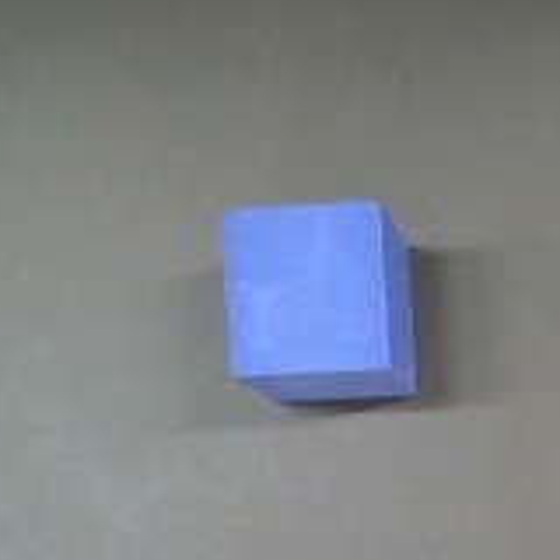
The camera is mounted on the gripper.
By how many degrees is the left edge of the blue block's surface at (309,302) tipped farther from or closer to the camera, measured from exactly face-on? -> 13 deg farther
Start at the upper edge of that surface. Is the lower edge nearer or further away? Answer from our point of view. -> nearer
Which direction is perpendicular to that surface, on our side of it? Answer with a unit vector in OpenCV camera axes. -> (-0.24, -0.21, -0.95)
